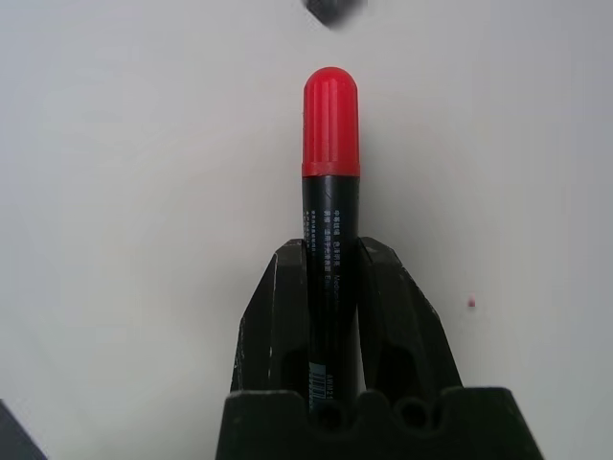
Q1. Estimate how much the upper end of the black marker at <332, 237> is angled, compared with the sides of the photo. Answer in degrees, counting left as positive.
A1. 0

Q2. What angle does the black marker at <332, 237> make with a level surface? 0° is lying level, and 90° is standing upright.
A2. 4 deg.

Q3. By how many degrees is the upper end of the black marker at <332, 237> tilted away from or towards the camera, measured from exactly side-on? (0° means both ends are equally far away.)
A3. Towards by 4 deg.

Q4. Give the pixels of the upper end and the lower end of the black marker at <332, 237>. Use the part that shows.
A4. <330, 68> and <333, 410>

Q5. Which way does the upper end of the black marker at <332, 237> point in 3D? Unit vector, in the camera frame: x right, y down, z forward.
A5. [-0.01, -1.00, -0.04]

